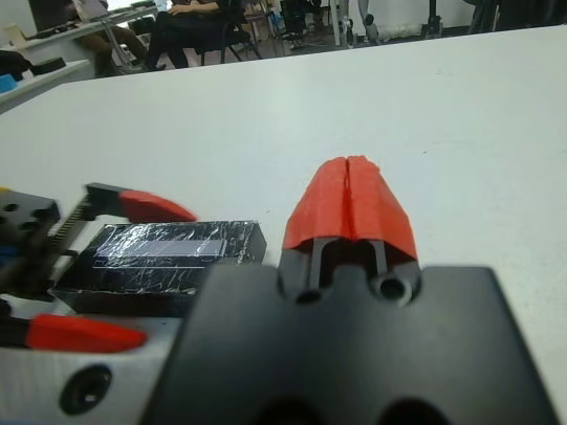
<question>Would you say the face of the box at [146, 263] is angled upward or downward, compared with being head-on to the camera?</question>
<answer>upward</answer>
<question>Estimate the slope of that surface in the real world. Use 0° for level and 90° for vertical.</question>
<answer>7 degrees</answer>
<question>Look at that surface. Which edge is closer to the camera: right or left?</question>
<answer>the right edge</answer>
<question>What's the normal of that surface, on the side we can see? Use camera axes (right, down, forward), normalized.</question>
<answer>(-0.23, -0.67, -0.70)</answer>
